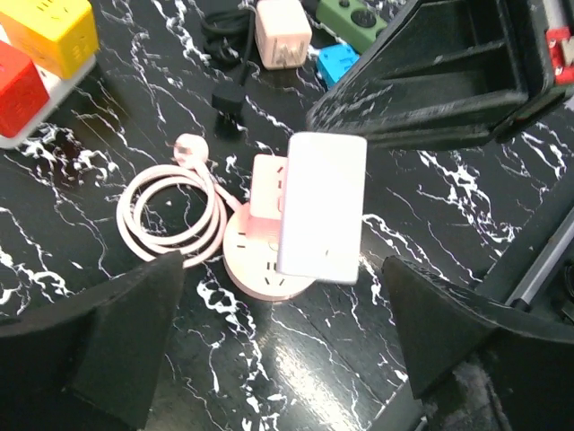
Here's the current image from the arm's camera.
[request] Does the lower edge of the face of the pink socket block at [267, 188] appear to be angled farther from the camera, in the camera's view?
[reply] No
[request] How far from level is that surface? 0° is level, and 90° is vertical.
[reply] 1°
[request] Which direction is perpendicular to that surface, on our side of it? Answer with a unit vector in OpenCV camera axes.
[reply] x=0.15, y=-0.38, z=-0.91
